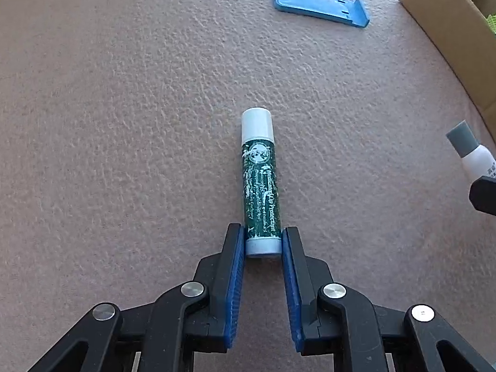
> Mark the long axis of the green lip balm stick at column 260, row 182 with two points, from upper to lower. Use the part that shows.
column 257, row 107 and column 262, row 256
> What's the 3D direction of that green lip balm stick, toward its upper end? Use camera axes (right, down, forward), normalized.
(-0.01, -0.93, 0.36)
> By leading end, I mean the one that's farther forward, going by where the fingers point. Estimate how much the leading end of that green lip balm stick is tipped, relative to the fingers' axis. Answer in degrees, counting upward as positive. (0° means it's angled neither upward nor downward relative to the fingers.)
48
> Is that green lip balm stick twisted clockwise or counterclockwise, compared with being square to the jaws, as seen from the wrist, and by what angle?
CCW by 3°
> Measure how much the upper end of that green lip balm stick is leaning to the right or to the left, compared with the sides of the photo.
left by 2°
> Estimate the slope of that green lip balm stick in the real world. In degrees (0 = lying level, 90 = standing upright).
2°
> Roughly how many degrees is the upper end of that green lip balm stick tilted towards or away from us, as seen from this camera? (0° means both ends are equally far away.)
away by 23°
